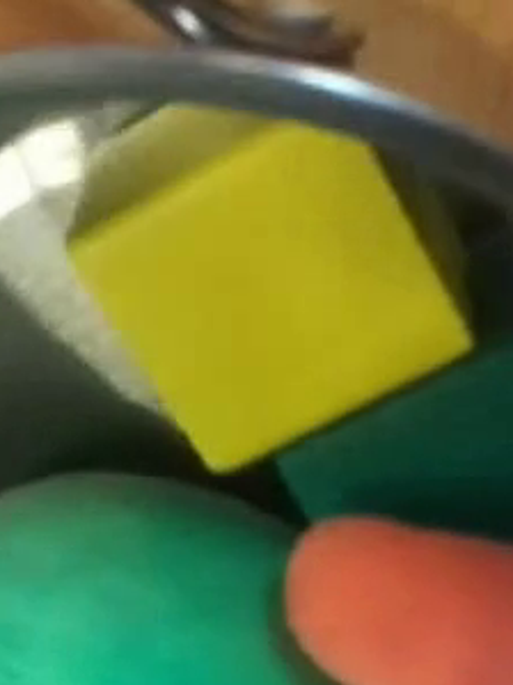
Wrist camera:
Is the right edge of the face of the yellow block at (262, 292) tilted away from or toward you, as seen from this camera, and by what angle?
toward by 7°
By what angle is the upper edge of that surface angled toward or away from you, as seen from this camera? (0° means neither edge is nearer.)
toward by 26°
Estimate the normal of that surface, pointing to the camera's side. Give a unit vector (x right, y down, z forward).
[-0.12, 0.46, -0.88]
